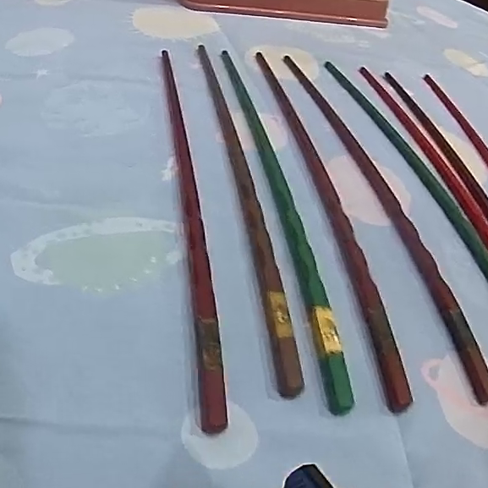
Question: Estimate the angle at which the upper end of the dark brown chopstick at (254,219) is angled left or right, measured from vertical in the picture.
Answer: left by 15 deg

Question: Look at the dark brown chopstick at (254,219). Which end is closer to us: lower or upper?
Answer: the lower end

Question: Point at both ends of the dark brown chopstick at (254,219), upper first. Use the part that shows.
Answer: (199,46) and (291,397)

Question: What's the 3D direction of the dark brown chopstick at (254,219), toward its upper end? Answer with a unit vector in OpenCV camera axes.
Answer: [-0.16, -0.73, 0.66]

